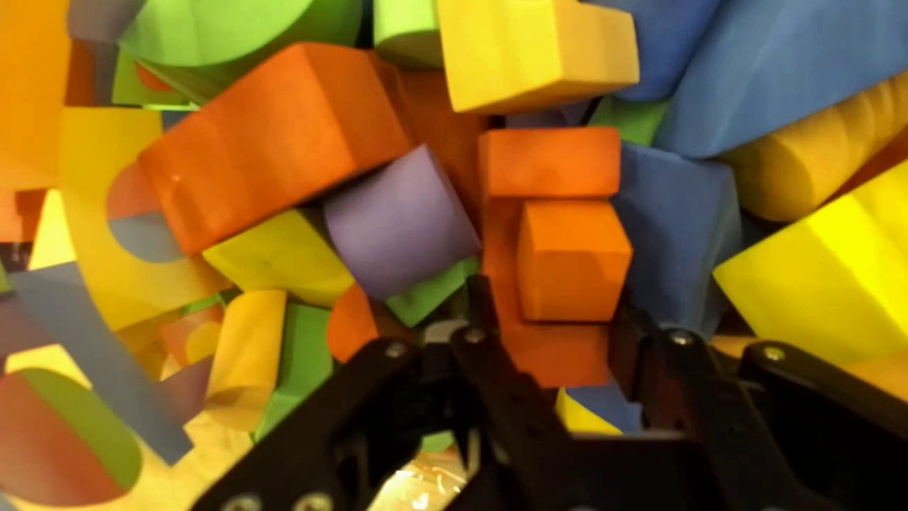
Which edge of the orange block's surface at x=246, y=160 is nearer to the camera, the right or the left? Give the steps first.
Normal (right, down, forward): [-0.36, 0.24, -0.90]
Result: right

